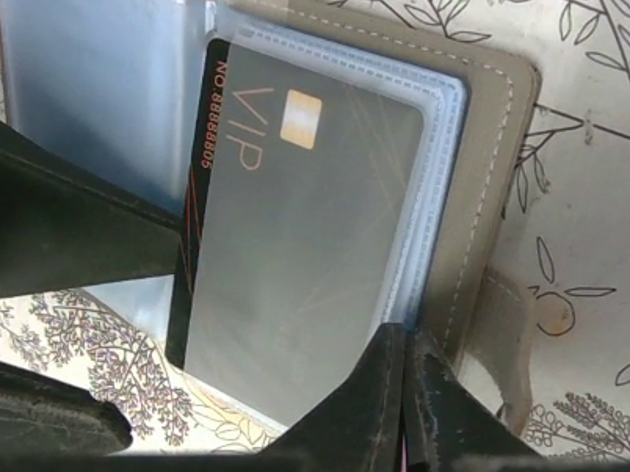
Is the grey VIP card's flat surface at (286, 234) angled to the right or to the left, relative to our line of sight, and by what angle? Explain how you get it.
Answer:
Normal (right, down, forward): [-0.53, 0.24, -0.81]
Result: Left by 36 deg
